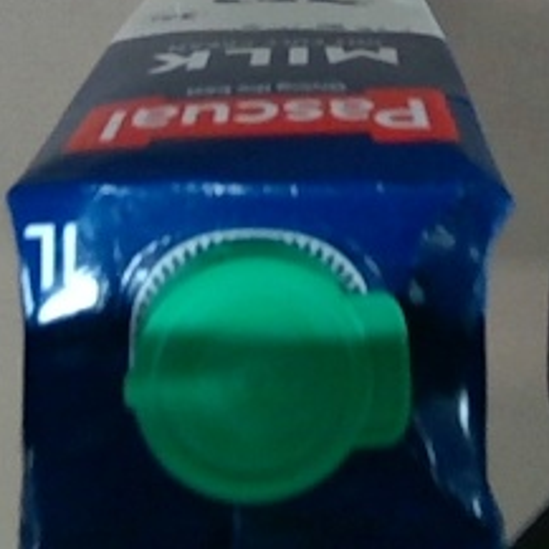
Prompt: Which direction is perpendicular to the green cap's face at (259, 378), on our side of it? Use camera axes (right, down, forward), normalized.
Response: [-0.02, 0.35, -0.94]

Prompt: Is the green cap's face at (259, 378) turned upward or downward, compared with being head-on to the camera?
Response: downward

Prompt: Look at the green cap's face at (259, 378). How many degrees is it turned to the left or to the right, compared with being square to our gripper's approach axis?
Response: to the right by 2°

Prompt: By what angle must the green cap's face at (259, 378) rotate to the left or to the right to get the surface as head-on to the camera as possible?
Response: turn it to the right by 2°

